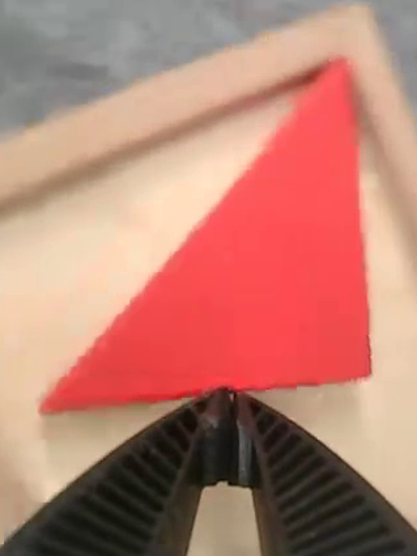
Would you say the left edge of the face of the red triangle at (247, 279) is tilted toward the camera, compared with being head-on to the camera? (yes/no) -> Yes.
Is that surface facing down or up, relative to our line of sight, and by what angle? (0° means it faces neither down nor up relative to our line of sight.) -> 4° up.
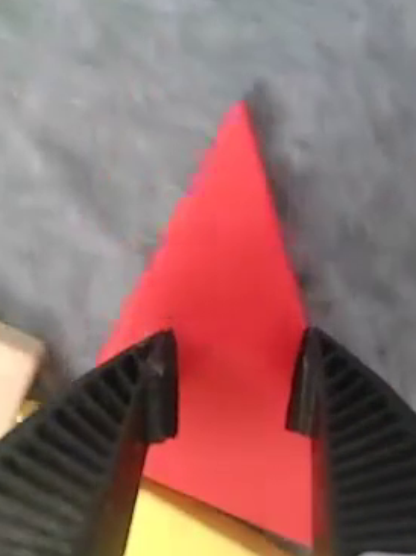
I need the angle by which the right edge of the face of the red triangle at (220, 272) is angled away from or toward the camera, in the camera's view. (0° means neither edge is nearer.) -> 2° toward the camera.
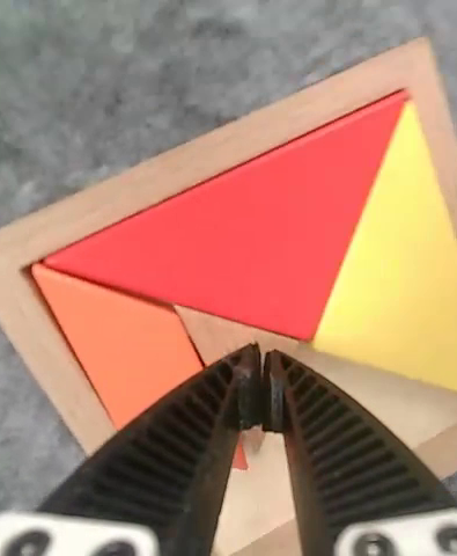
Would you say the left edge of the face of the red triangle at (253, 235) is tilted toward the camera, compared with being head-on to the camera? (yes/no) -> Yes.
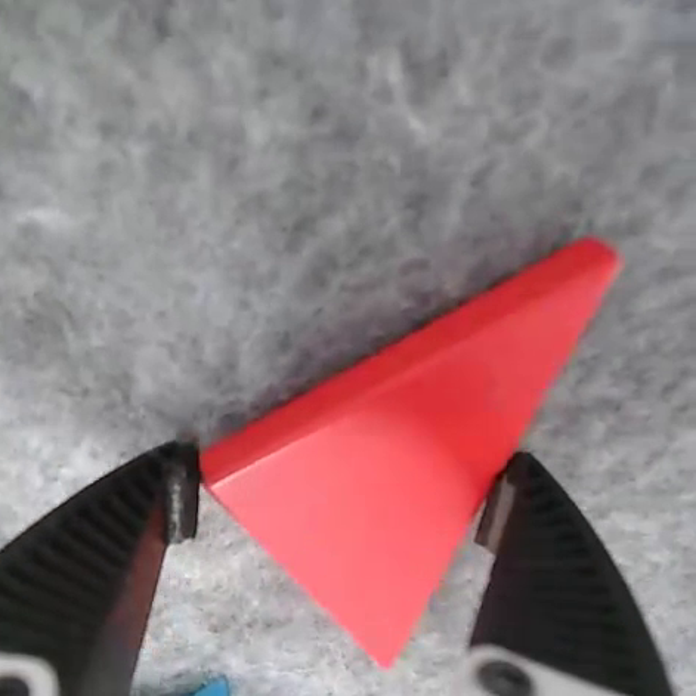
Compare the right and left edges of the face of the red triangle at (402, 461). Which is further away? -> The right edge.
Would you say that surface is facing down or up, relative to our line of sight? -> Down.
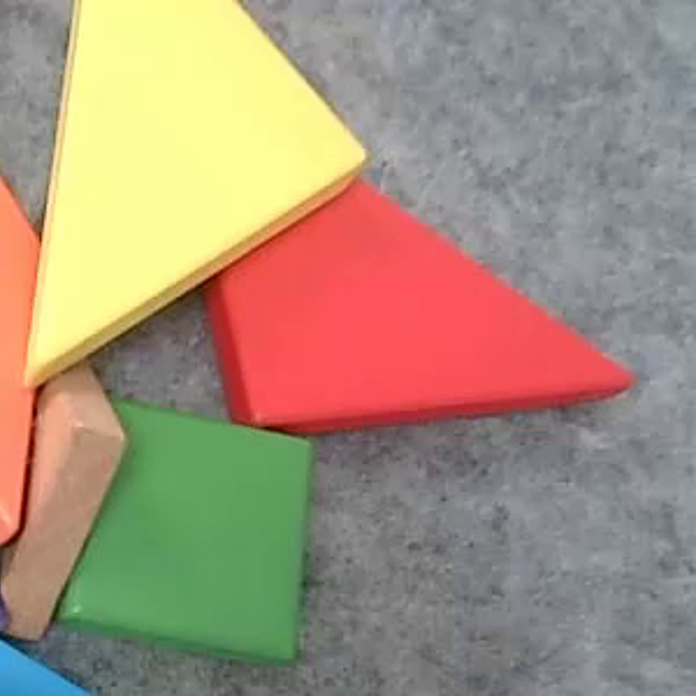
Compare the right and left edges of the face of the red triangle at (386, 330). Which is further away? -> The right edge.
